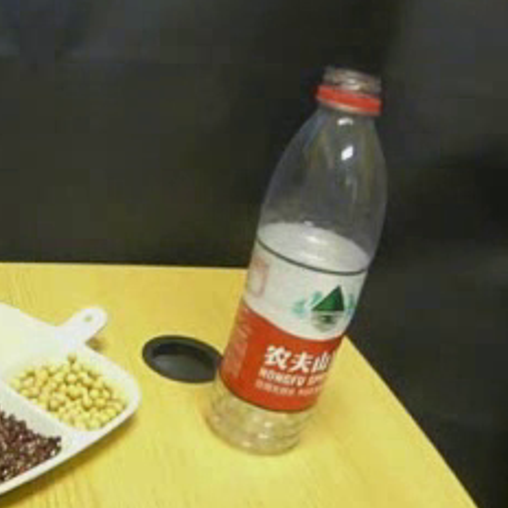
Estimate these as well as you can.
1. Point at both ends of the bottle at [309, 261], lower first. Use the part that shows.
[245, 449] and [346, 69]
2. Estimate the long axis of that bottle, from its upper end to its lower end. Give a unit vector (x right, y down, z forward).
[-0.23, 0.95, 0.21]
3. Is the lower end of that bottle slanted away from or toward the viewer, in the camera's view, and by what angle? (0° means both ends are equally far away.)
away from the viewer by 13°
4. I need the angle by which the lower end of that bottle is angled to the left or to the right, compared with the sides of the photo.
to the left by 15°
